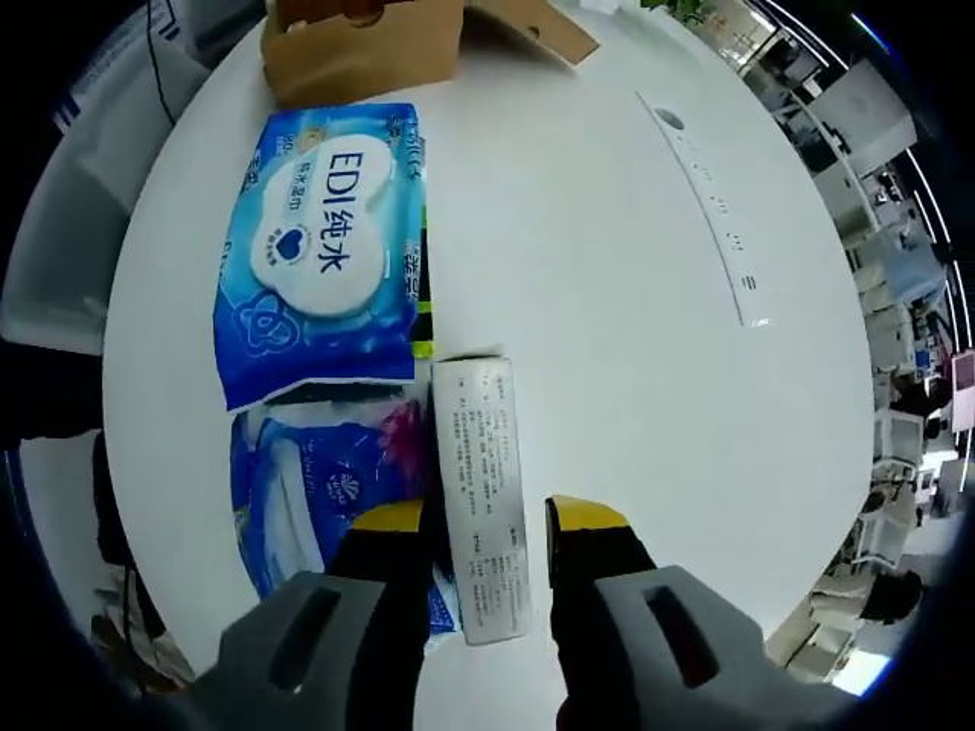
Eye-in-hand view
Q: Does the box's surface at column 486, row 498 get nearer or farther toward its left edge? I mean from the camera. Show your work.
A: Normal (right, down, forward): [0.21, -0.13, -0.97]
Result: nearer
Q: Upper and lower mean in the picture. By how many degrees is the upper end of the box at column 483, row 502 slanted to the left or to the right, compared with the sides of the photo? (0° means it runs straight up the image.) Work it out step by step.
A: Ends: upper column 468, row 358; lower column 501, row 642
Result: to the left by 7 degrees
